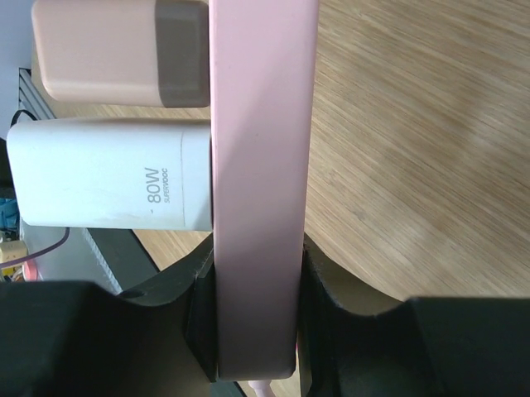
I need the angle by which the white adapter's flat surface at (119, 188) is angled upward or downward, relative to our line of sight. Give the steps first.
Normal (right, down, forward): (0.09, 0.27, -0.96)
Result: 15 degrees downward.

